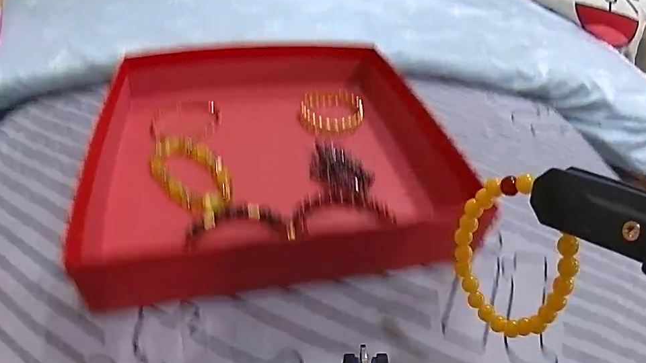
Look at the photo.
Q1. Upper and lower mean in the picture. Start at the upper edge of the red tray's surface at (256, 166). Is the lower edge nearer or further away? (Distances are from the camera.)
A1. Nearer

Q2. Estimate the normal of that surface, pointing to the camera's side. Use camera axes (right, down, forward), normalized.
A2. (0.11, -0.76, -0.64)

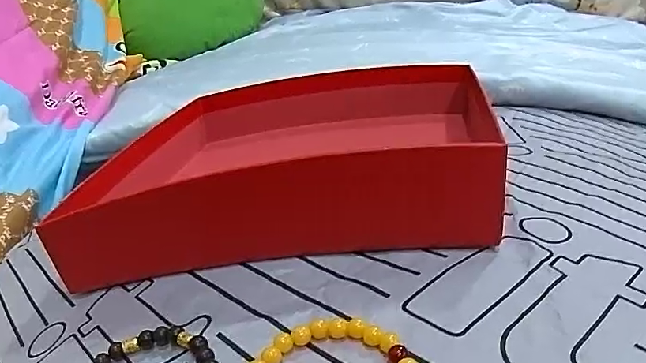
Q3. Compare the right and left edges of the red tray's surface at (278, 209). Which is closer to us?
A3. The right edge

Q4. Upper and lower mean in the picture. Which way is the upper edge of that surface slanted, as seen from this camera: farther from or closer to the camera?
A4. Closer to the camera

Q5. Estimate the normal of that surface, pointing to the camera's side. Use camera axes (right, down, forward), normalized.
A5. (-0.16, 0.43, -0.89)

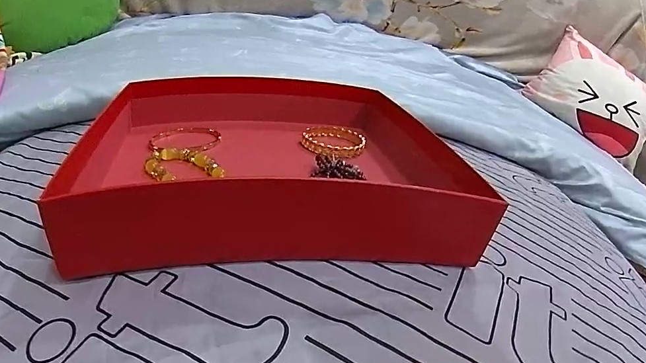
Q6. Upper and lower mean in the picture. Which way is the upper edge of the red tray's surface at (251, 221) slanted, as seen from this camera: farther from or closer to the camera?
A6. Closer to the camera

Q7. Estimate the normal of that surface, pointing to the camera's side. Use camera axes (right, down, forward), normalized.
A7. (0.21, 0.49, -0.85)

